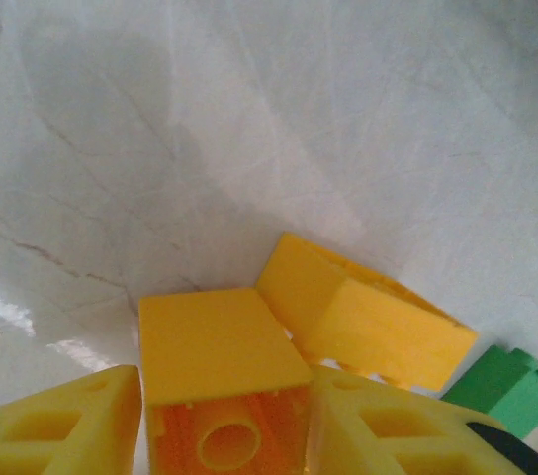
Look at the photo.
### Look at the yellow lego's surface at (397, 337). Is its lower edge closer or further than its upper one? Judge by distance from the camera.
Further

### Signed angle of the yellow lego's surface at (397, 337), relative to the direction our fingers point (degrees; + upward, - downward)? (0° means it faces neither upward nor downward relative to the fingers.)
9

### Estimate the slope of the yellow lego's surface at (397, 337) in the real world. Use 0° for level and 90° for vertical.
3°

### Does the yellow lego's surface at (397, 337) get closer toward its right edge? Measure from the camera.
No

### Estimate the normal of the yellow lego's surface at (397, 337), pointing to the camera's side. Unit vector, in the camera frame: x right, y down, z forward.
[0.37, 0.28, -0.89]

